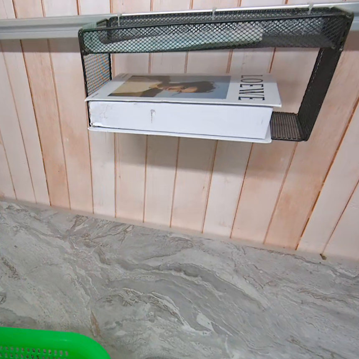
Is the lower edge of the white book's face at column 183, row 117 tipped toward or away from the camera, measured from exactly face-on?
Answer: Away
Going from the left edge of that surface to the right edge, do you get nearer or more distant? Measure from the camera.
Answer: Nearer
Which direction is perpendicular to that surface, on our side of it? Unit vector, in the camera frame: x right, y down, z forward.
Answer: (-0.15, 0.42, -0.89)
